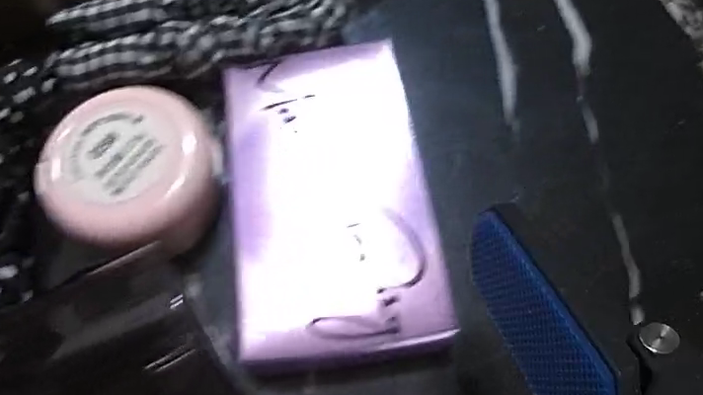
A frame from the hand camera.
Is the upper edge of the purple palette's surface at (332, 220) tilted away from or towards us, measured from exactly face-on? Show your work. Normal (right, down, forward): x=-0.01, y=-0.43, z=-0.90
Result: away
